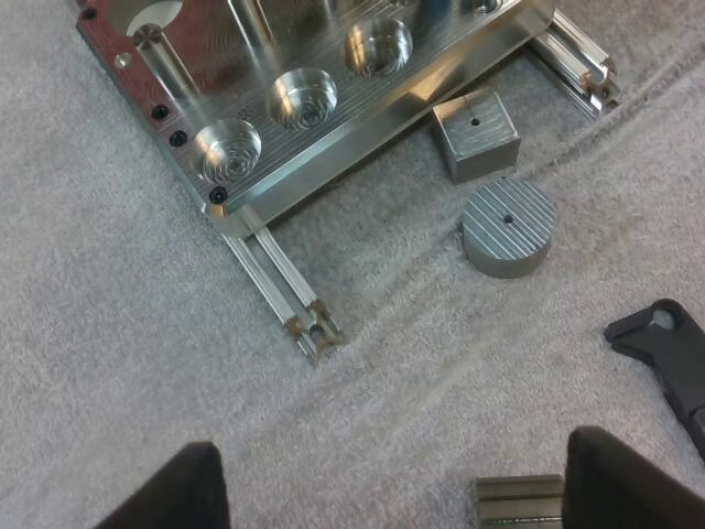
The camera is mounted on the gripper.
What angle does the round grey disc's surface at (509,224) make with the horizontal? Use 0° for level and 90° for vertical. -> 2 deg
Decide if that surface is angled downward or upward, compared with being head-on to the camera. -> Up
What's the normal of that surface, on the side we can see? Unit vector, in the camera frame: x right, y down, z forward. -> [-0.19, -0.34, -0.92]
